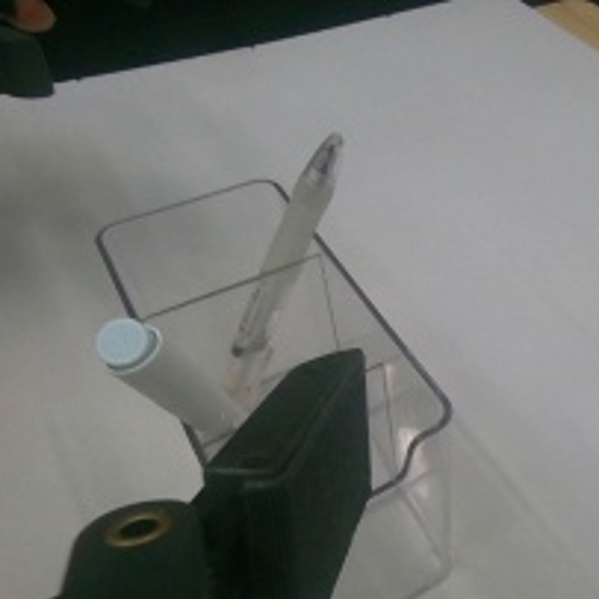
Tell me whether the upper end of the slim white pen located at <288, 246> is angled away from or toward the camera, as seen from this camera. toward
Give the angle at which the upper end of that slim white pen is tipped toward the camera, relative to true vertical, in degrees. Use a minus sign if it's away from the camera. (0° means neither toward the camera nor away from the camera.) -4
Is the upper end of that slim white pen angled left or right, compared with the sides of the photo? right
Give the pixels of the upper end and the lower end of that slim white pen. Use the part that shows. <337, 134> and <239, 357>
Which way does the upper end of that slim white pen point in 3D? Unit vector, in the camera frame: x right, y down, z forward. [0.35, -0.76, -0.54]
